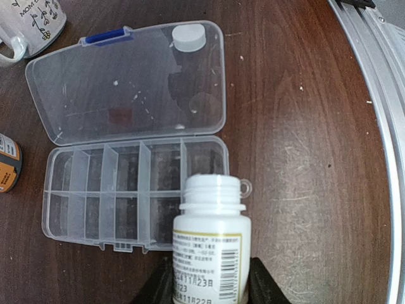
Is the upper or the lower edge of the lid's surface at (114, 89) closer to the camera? The upper edge.
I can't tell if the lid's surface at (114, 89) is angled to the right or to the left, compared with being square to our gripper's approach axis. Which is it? To the right.
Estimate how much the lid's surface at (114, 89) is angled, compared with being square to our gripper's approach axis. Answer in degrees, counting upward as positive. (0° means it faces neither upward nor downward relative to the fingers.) -21
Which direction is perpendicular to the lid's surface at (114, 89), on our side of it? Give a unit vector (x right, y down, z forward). [0.12, 0.68, -0.72]
